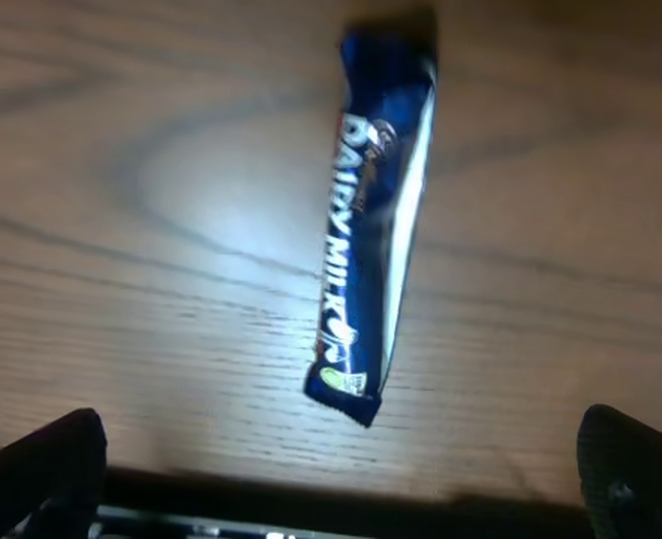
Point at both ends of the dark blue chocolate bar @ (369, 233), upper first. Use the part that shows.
(397, 34) and (343, 422)
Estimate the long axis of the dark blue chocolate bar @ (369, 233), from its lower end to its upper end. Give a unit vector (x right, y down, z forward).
(0.10, -0.93, -0.36)
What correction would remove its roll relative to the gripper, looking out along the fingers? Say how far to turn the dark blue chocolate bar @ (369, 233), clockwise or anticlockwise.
turn it 6 degrees anticlockwise
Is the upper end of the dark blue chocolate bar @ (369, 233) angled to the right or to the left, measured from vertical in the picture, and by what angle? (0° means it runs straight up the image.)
8 degrees right
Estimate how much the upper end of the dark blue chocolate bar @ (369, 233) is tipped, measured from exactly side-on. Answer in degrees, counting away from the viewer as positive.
-19
